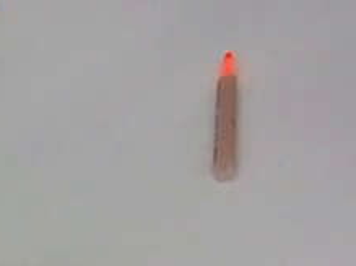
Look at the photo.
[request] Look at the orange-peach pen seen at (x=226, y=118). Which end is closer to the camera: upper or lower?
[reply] the lower end
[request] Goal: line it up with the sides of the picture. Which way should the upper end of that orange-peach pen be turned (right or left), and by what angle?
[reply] turn it left by 2°
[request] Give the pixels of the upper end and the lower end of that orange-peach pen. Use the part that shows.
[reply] (x=229, y=52) and (x=224, y=180)
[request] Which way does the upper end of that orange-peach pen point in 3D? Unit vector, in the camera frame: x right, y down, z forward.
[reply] (-0.02, -0.72, 0.70)
